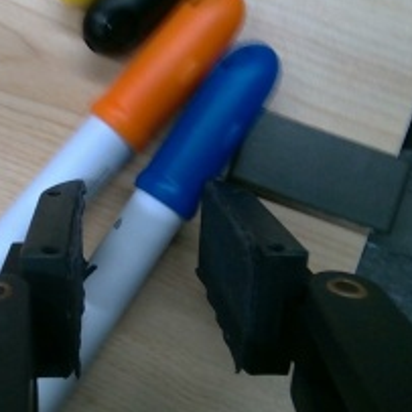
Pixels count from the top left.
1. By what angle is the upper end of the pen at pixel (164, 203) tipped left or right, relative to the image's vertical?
33° right
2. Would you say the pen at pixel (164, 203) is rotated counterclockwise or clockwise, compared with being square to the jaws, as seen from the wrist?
clockwise
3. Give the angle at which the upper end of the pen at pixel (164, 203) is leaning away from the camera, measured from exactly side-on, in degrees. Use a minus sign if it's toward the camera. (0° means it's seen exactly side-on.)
3
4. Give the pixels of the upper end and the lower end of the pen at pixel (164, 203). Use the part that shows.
(266, 46) and (64, 355)
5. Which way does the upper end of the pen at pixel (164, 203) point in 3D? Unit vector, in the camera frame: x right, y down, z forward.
x=0.54, y=-0.84, z=0.10
